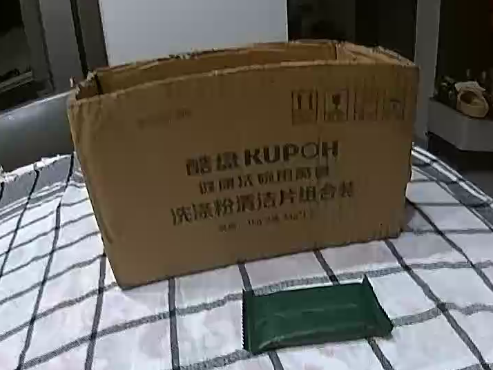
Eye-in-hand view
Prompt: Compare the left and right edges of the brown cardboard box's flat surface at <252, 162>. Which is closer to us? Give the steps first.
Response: Normal (right, down, forward): x=0.20, y=0.42, z=-0.89
Result: left

